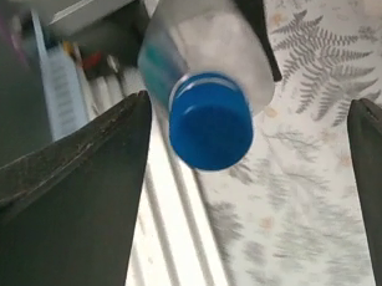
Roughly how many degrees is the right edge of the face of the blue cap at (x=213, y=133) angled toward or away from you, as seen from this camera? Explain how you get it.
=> Normal (right, down, forward): x=0.05, y=0.47, z=-0.88
Result: 6 degrees away.
